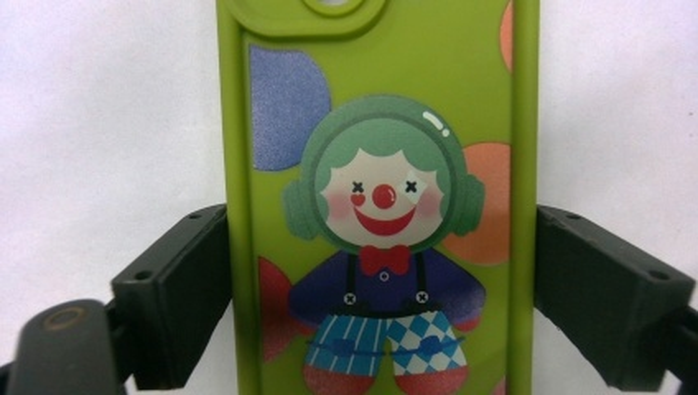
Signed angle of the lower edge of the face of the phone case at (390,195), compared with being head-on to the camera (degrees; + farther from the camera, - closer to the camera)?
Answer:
5
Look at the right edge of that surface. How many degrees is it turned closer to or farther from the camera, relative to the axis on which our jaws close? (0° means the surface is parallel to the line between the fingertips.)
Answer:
0°
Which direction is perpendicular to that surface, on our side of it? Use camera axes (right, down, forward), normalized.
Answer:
x=0.00, y=0.09, z=-1.00
